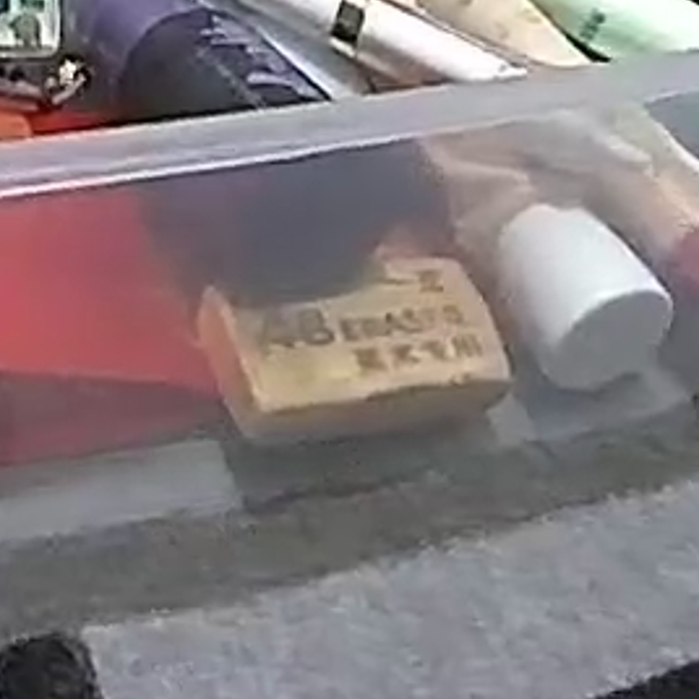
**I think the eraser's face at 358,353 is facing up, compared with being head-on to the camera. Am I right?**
no

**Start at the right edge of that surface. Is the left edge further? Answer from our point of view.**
no

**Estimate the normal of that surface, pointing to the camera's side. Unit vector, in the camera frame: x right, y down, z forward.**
x=0.33, y=0.78, z=-0.54

